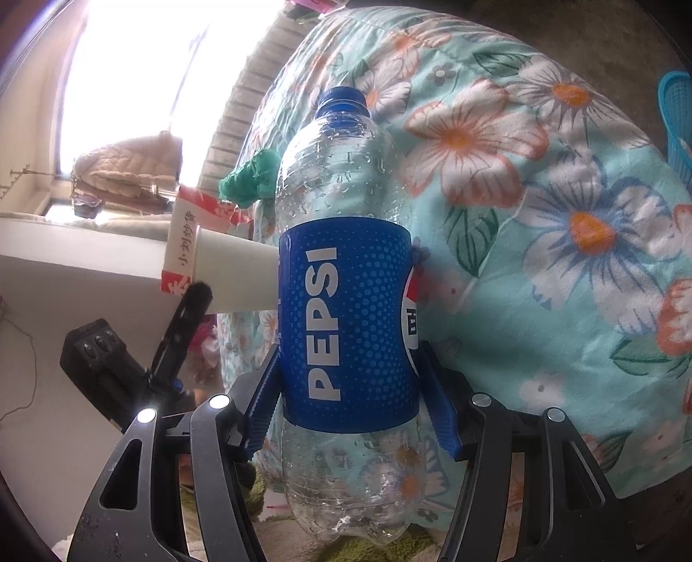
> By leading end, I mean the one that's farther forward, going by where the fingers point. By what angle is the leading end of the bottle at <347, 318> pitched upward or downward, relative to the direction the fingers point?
up by 63 degrees
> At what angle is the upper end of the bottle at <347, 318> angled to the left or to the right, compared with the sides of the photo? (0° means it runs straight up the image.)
left by 3 degrees
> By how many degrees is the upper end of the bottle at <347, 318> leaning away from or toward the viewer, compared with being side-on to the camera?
away by 12 degrees
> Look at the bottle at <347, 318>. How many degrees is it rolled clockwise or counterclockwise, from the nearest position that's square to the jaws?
CCW by 3 degrees
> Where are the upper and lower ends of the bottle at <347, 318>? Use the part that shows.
<338, 86> and <359, 546>
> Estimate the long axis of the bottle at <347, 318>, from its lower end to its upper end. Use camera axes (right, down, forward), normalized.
x=-0.04, y=-0.97, z=0.22
